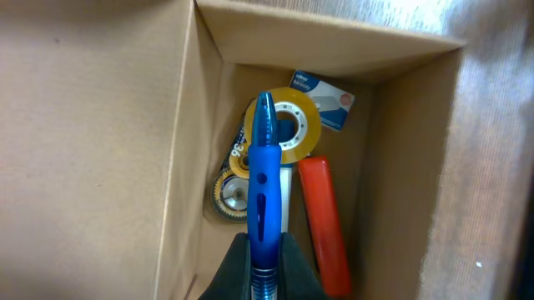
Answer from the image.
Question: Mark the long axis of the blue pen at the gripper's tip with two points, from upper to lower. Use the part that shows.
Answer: (265, 92) and (264, 299)

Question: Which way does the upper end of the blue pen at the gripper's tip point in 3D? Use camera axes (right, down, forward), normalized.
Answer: (0.01, -1.00, 0.08)

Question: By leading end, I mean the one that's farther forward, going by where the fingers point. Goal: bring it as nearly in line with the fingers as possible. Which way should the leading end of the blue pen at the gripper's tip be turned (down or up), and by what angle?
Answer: Turn it down by 60°.

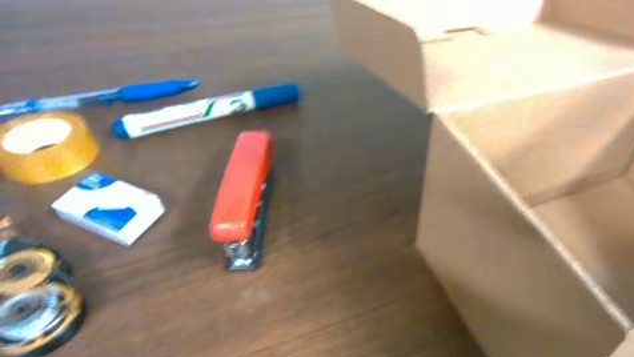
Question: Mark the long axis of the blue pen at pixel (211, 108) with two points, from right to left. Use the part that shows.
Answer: (299, 89) and (112, 130)

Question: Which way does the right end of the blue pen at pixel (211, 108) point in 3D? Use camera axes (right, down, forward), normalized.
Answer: (0.92, -0.30, 0.24)

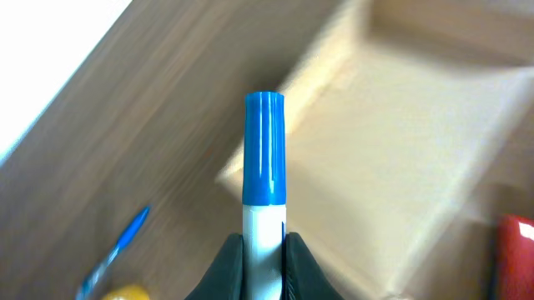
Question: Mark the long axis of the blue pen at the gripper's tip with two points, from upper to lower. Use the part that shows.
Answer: (264, 92) and (264, 299)

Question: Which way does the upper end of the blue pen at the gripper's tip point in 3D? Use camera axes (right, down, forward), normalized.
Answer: (0.00, -0.98, 0.19)

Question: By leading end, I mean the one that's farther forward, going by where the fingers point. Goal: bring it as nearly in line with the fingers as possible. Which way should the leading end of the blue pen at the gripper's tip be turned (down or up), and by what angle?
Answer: Turn it down by 53°.

